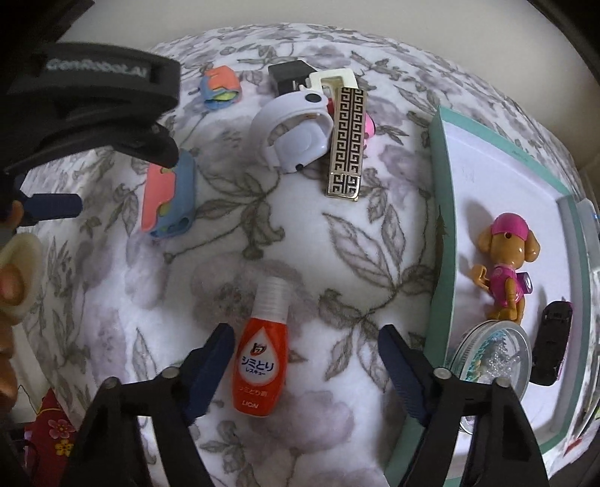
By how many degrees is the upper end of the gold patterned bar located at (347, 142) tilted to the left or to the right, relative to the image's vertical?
right by 4 deg
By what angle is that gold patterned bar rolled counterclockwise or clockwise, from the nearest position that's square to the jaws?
CW by 4 deg
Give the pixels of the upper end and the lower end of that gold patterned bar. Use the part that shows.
(350, 87) and (343, 199)
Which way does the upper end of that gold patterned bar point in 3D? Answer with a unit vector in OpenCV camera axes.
(0.08, -0.98, -0.16)
